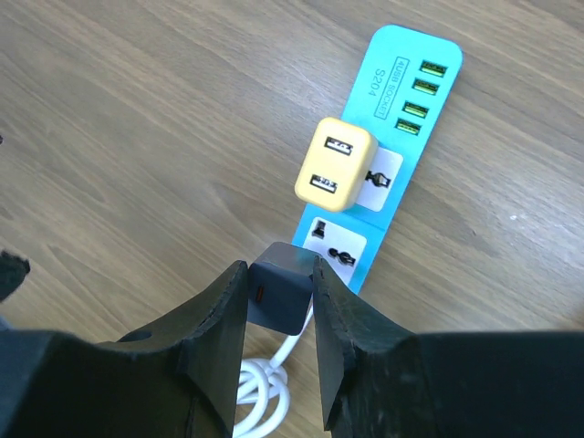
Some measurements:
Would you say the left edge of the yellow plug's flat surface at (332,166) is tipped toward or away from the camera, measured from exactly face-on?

away

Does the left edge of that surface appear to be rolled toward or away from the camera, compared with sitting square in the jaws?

away

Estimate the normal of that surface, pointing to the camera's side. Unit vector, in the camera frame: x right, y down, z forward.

x=-0.29, y=0.11, z=-0.95

